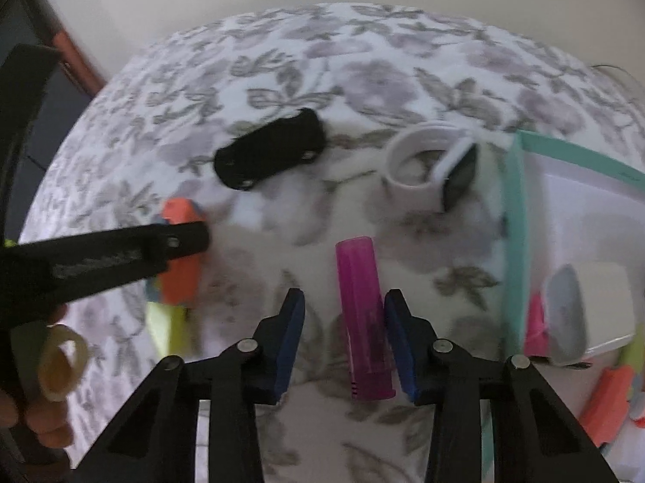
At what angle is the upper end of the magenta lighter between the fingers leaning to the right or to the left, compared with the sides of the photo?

8 degrees to the left.

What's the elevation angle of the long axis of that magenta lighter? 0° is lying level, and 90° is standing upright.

2 degrees.

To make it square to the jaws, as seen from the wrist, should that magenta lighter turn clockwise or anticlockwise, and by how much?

Turn it 9 degrees clockwise.

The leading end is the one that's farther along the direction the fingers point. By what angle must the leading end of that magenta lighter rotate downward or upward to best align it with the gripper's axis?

Turn it 53 degrees downward.

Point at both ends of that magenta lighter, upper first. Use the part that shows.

(351, 238) and (374, 401)

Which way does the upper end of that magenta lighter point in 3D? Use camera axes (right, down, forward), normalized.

x=-0.10, y=-0.94, z=0.33

